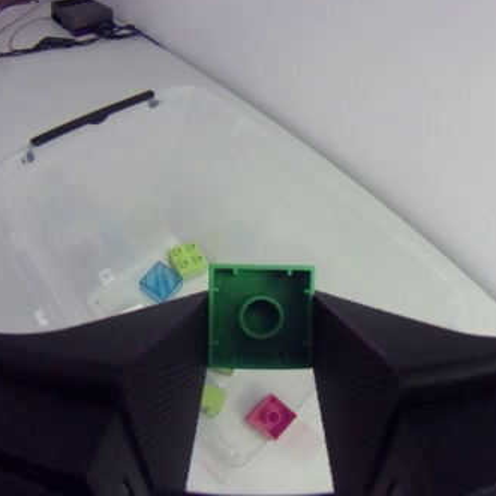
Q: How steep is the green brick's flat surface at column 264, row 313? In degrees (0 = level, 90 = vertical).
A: 33 degrees
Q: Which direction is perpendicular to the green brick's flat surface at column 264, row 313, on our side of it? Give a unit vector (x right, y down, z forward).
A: [-0.03, -0.06, -1.00]
